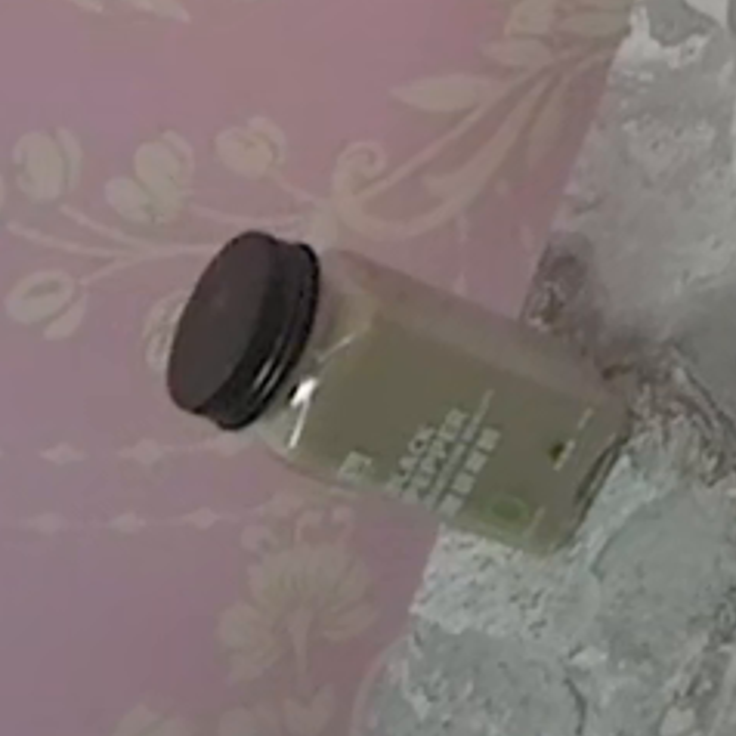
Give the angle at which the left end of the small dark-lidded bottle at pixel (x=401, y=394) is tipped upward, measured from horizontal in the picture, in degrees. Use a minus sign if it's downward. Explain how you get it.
Ends: left (x=188, y=299); right (x=606, y=485)
Result: 24
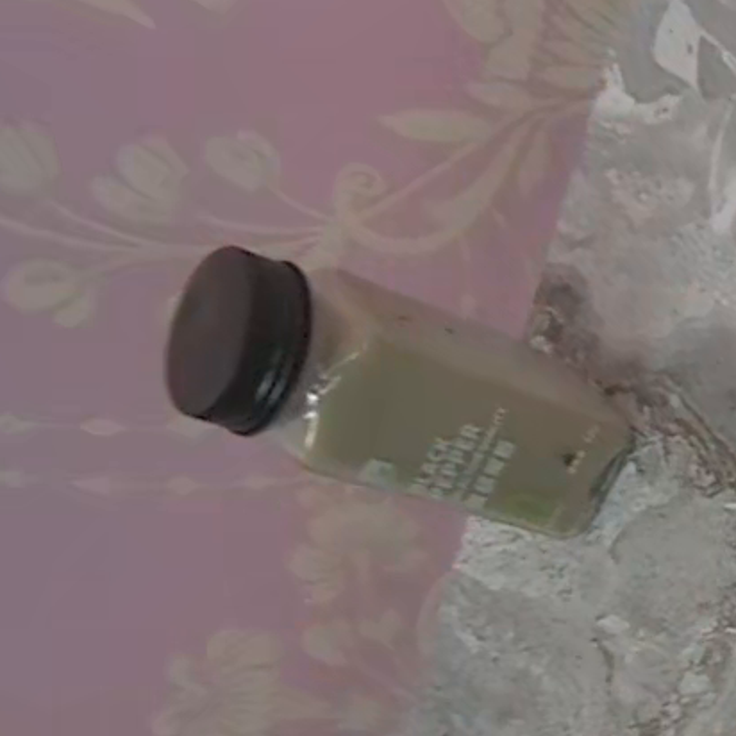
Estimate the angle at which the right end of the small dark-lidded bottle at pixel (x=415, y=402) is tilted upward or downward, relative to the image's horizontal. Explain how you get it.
Ends: right (x=618, y=474); left (x=172, y=317)
Result: 19 deg down
